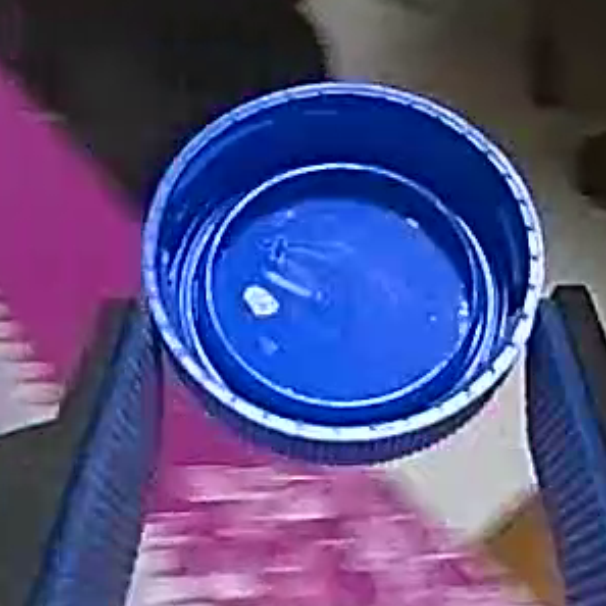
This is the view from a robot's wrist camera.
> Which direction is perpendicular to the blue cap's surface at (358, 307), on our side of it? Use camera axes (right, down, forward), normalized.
[0.06, -0.48, -0.88]
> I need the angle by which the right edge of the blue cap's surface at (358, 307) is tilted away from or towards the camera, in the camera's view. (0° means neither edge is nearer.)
6 deg away
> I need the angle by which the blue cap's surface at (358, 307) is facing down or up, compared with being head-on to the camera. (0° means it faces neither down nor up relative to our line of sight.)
29 deg up
